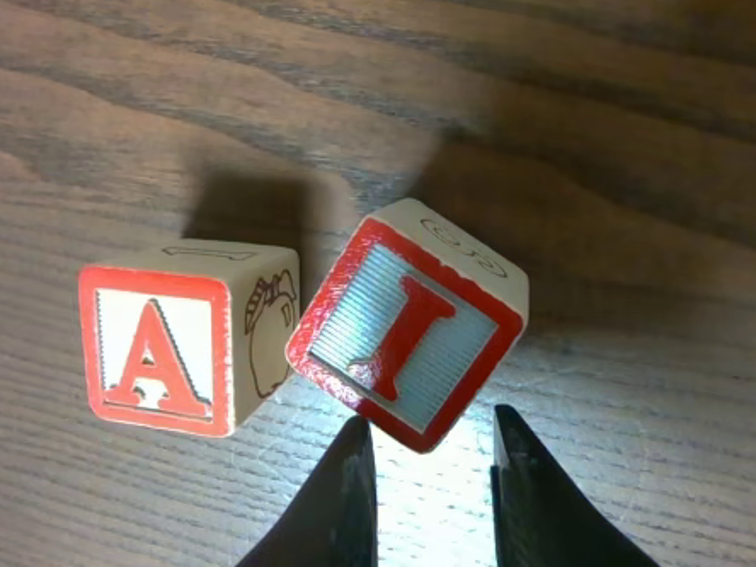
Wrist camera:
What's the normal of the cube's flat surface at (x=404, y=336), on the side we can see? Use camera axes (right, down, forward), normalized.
(-0.16, 0.18, -0.97)
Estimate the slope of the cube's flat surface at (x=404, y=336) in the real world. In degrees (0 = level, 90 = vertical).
6 degrees
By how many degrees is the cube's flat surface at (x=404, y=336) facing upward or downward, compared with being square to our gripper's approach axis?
upward by 16 degrees
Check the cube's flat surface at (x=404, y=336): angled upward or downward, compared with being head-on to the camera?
downward
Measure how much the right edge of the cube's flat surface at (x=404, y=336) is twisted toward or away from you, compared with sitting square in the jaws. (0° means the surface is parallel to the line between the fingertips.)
toward me by 5 degrees
